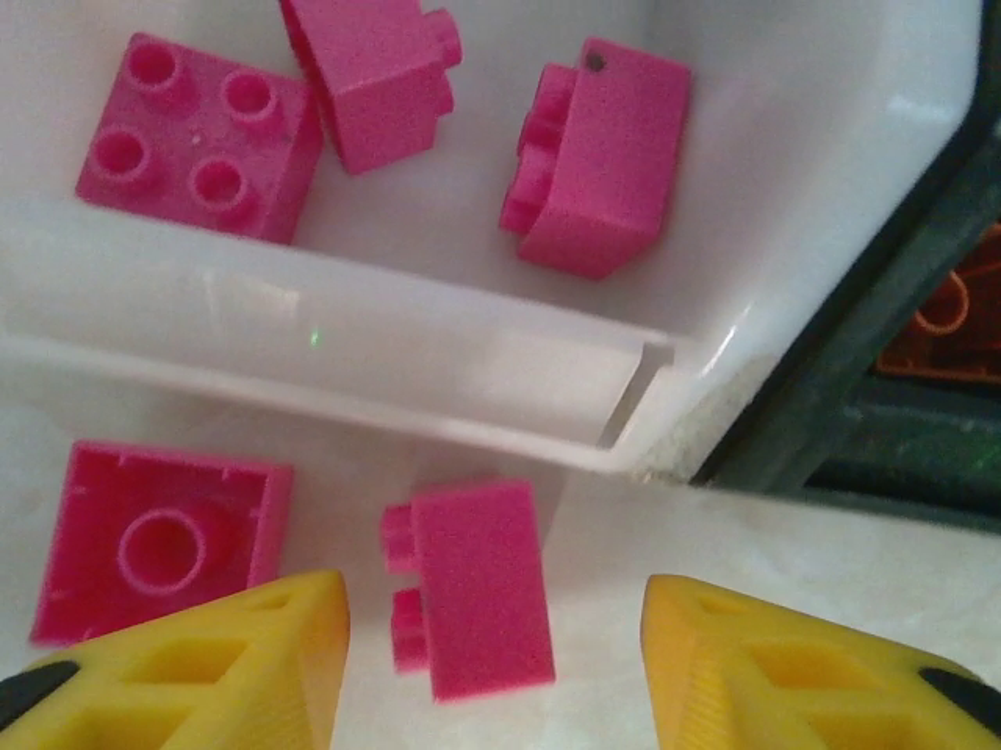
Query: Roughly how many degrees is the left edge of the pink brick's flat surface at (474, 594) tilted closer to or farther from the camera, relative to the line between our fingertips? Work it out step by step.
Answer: Normal (right, down, forward): x=0.11, y=-0.11, z=-0.99
Line between the fingertips: x=1.00, y=0.01, z=0.01
Result: 6° closer
